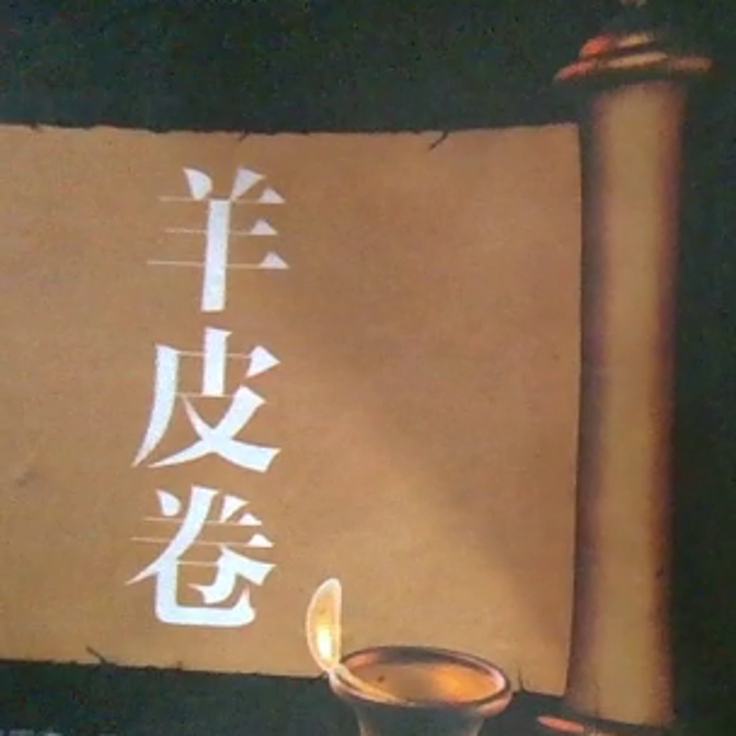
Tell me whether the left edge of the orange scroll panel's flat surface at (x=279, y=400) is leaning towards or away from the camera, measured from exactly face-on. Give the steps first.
Normal (right, down, forward): [-0.52, -0.07, -0.85]
Result: Away.
